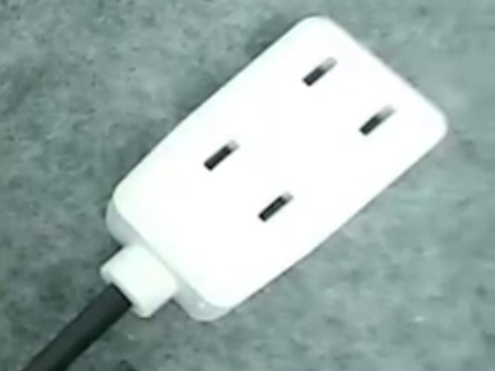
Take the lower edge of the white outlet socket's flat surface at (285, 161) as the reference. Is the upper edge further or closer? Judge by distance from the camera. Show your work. Normal (right, down, forward): (0.18, -0.29, -0.94)
Result: Further
